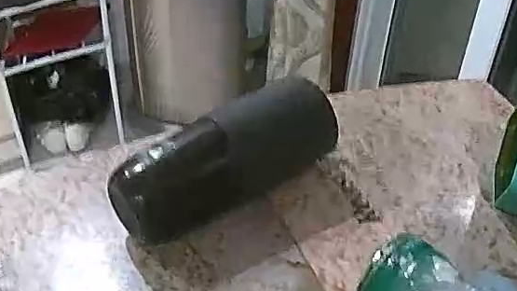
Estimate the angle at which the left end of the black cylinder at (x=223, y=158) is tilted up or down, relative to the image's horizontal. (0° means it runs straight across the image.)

down by 30°

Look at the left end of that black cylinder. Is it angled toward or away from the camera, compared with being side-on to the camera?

toward

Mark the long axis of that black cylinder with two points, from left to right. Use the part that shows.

(x=121, y=221) and (x=329, y=102)

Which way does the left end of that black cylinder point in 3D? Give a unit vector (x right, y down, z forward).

x=-0.79, y=0.45, z=-0.42

